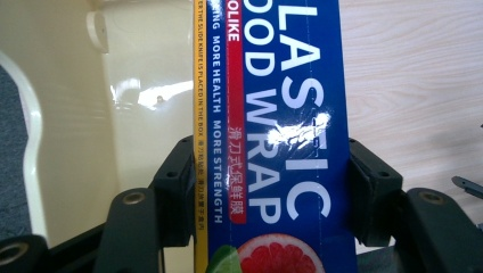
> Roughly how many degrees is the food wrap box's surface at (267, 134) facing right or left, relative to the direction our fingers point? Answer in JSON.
{"direction": "right", "degrees": 4}
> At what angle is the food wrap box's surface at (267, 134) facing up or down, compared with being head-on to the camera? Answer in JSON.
{"direction": "up", "degrees": 9}
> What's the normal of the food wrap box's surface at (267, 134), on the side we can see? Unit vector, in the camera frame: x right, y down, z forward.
[0.06, -0.14, -0.99]
